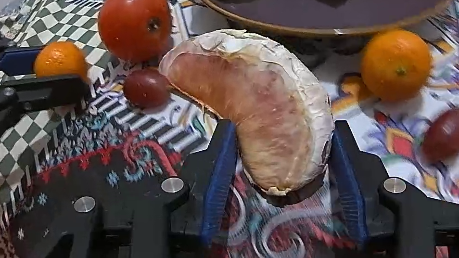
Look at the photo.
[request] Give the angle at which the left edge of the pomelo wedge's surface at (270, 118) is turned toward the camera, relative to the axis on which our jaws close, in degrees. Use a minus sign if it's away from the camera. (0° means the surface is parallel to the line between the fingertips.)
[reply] -26
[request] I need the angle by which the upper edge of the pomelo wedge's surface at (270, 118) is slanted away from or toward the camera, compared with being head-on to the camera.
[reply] 13° away.
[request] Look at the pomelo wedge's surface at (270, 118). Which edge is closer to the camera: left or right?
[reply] Right.
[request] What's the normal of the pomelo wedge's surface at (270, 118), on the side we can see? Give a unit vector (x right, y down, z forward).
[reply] x=-0.57, y=-0.17, z=-0.80
